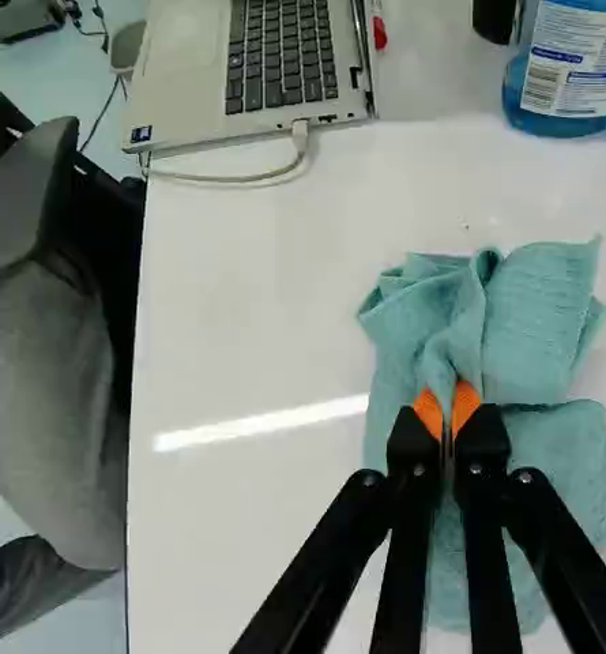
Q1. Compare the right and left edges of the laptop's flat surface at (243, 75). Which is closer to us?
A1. the right edge

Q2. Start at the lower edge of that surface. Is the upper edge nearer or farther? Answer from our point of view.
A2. farther

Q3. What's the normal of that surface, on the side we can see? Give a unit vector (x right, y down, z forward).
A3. x=-0.35, y=-0.32, z=-0.88

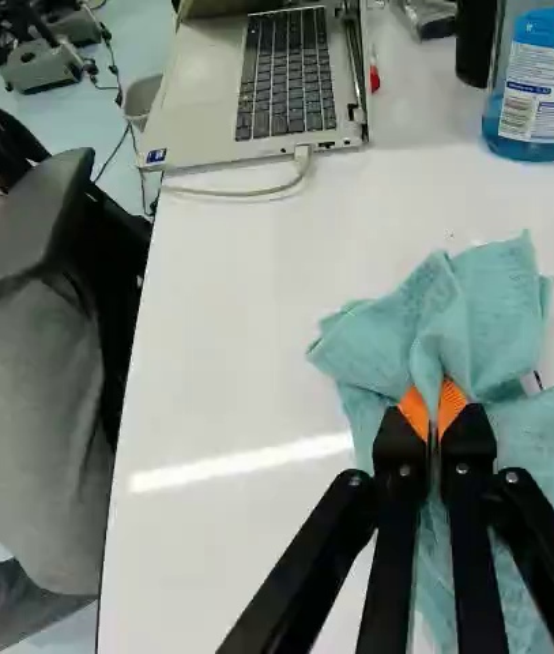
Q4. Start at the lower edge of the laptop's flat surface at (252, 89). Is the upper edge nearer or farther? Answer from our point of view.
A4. farther

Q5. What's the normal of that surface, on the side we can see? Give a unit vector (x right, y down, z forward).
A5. x=-0.36, y=-0.45, z=-0.82

